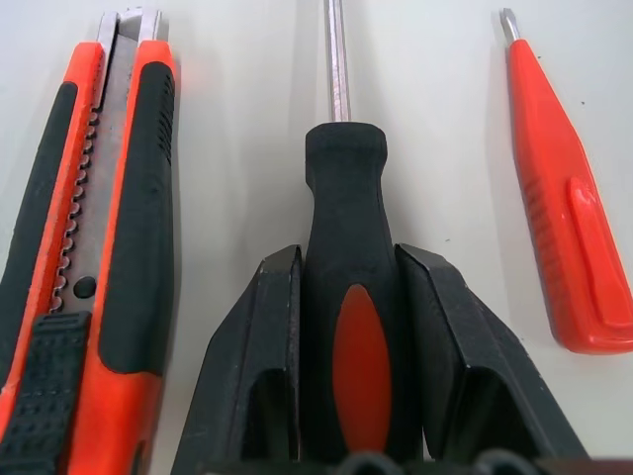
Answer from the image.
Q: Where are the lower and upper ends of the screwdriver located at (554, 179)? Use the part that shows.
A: (600, 353) and (506, 8)
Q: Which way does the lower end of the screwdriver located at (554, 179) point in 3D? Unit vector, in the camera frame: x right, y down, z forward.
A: [-0.05, 0.89, -0.45]
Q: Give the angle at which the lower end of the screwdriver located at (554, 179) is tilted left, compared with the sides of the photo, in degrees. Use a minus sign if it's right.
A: -15
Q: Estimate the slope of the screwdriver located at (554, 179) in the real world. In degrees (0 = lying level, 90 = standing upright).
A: 2 degrees
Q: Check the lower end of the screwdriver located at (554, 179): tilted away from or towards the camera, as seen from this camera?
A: towards the camera
